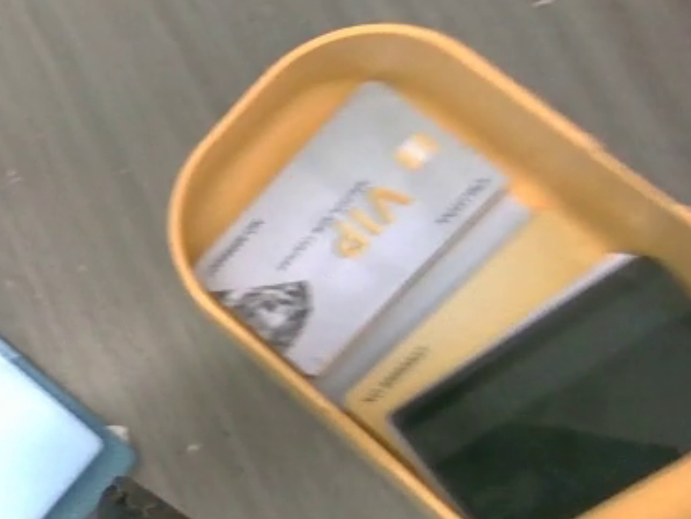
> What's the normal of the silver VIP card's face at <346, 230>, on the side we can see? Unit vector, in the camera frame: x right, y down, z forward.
x=0.16, y=-0.16, z=-0.97
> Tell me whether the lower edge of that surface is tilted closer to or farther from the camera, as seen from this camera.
Closer to the camera
